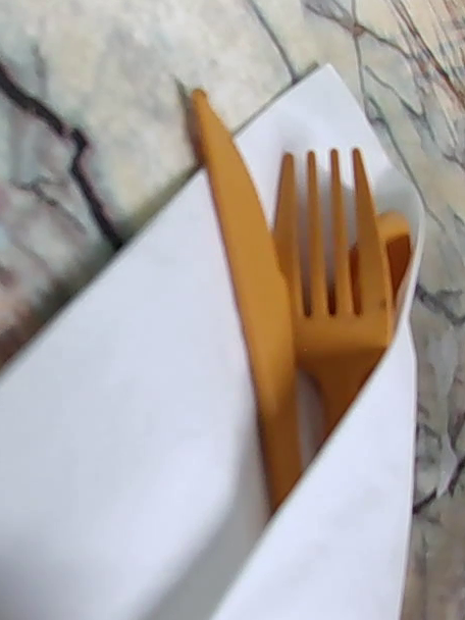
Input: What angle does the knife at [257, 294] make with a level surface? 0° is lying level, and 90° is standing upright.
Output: 5°.
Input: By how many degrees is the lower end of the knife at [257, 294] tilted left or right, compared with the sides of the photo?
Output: Right by 11°.
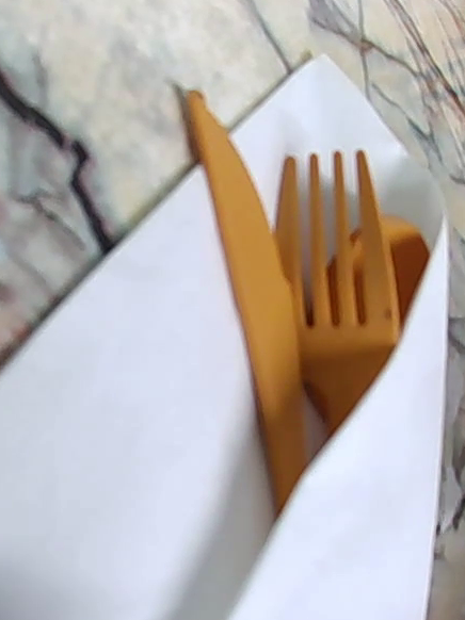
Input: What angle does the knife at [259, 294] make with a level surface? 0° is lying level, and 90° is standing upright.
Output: 1°.
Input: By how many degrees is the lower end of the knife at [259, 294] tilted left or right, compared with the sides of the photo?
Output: Right by 13°.
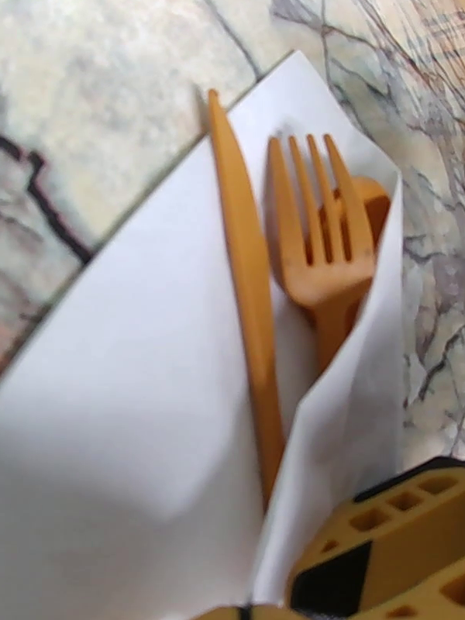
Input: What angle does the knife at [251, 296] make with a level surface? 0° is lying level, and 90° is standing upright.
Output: 1°.
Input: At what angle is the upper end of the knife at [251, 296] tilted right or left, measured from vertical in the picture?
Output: Left by 8°.
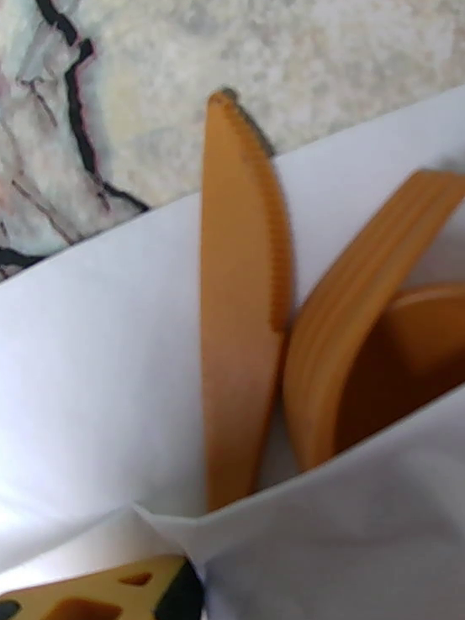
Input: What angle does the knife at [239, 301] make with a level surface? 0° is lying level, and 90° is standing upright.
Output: 3°.
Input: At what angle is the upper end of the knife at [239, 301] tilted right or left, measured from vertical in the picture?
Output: Right by 1°.
